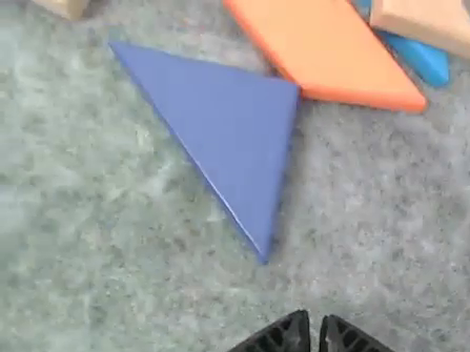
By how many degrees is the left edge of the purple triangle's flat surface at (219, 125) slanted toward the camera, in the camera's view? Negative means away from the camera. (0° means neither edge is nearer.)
-4

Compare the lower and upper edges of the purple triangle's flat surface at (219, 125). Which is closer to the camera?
The lower edge.

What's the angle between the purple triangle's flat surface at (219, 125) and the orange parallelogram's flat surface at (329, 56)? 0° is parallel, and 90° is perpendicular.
3°.

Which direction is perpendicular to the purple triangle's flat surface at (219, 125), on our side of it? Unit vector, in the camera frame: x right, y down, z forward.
x=-0.04, y=-0.18, z=-0.98

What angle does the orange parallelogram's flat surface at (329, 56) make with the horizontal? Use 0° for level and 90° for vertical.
5°.

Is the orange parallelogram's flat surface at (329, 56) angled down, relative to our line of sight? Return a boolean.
False

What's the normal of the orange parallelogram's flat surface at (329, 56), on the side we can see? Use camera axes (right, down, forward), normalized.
x=-0.09, y=-0.18, z=-0.98

